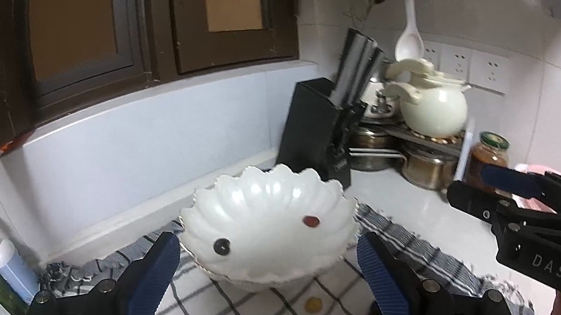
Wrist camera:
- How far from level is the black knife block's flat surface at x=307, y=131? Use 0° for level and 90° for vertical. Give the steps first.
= Normal (right, down, forward): x=-0.73, y=0.32, z=-0.60
Up: x=-0.05, y=-0.90, z=-0.44
Result: 89°.
